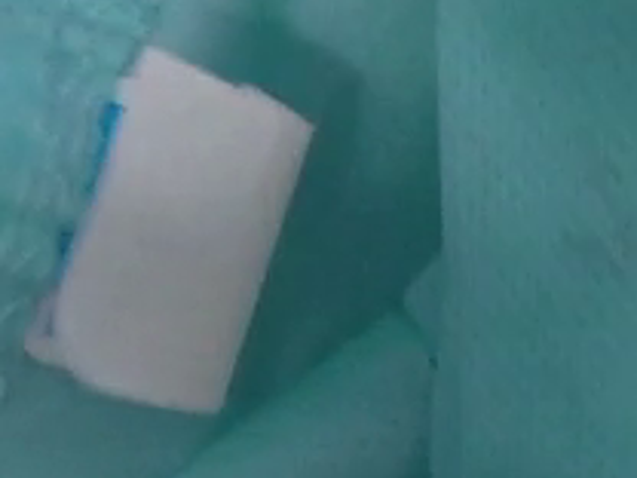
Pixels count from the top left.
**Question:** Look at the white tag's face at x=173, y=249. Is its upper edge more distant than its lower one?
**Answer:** no

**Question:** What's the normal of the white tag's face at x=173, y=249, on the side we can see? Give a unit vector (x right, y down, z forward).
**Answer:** (0.05, 0.24, -0.97)

